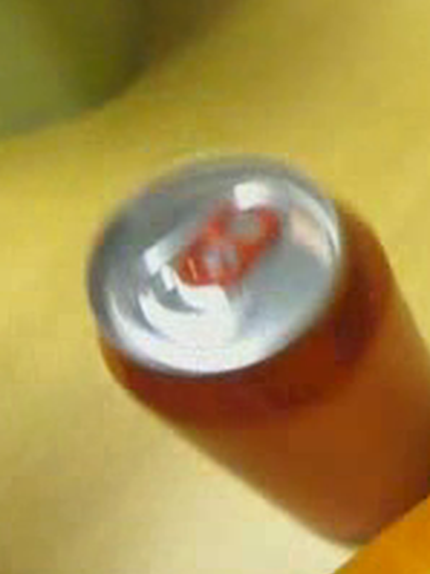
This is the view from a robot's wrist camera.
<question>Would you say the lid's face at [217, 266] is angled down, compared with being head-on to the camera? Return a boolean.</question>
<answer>false</answer>
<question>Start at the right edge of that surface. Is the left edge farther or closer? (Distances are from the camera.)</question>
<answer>farther</answer>
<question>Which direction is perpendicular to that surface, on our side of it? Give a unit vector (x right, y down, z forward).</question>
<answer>[-0.35, -0.44, -0.83]</answer>
